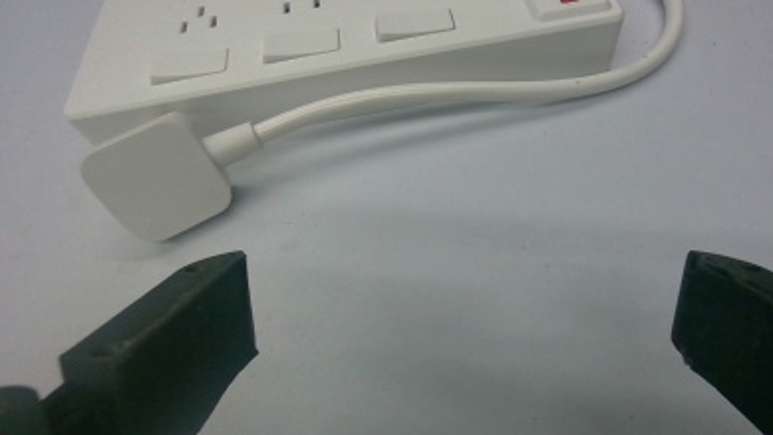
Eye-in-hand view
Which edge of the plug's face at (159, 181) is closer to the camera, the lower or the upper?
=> upper
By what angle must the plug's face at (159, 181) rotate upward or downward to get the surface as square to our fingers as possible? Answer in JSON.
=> {"turn": "up", "degrees": 12}
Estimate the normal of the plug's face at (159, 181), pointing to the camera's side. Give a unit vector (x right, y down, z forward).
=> (0.32, 0.42, -0.85)
